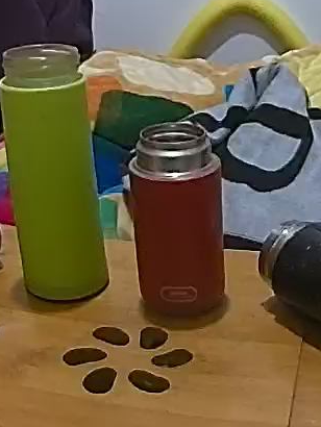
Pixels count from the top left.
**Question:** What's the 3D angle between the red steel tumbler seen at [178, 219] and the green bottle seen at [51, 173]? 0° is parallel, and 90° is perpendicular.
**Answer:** 4 degrees

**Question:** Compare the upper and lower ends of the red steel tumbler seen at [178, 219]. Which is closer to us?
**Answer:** upper

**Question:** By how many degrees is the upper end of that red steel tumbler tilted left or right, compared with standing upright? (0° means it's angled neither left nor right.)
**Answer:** right by 1 degree

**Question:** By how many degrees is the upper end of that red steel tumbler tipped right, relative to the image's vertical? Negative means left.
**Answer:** -2

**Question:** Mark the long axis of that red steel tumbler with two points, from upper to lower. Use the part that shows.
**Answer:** [175, 122] and [183, 315]

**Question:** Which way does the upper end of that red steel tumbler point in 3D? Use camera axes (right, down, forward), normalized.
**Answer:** [-0.03, -0.94, -0.34]

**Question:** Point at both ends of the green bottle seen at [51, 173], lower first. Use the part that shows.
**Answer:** [68, 300] and [40, 44]

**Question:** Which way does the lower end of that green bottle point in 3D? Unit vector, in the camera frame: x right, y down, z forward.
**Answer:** [0.05, 0.91, 0.41]

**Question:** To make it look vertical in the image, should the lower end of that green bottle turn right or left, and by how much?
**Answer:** turn it left by 6 degrees

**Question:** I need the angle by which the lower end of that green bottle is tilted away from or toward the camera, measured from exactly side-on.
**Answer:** away by 21 degrees

